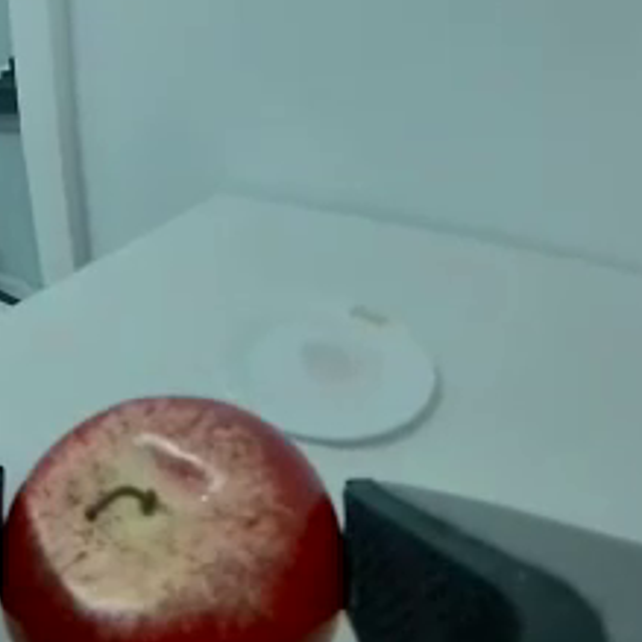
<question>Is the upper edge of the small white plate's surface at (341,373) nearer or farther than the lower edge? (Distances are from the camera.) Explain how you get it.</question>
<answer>Normal (right, down, forward): (0.08, -0.84, -0.54)
Result: farther</answer>
